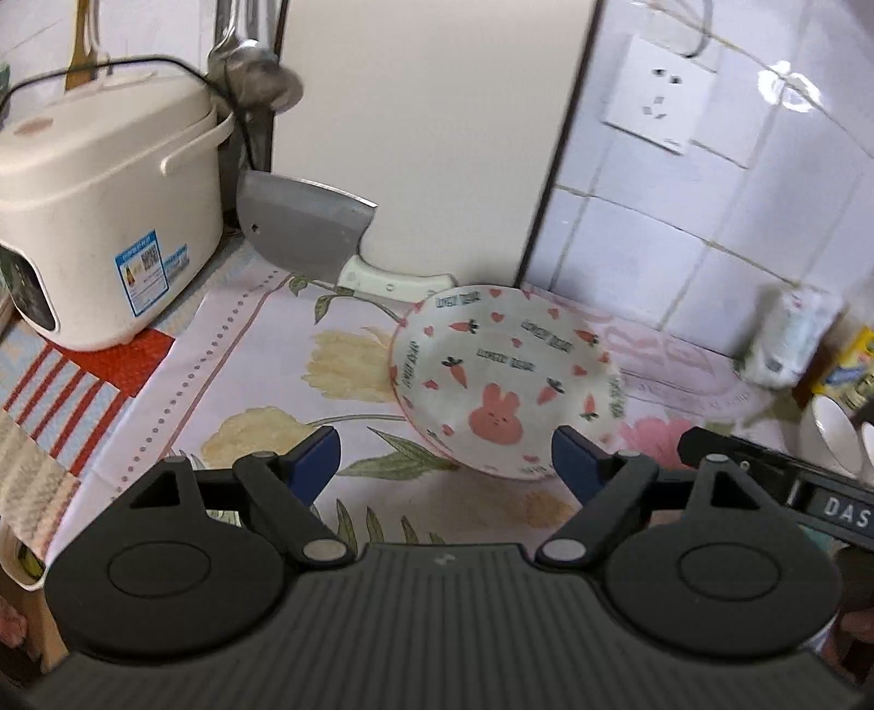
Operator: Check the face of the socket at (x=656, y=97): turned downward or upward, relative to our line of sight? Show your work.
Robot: Normal (right, down, forward): (-0.20, 0.71, -0.68)
Result: Down.
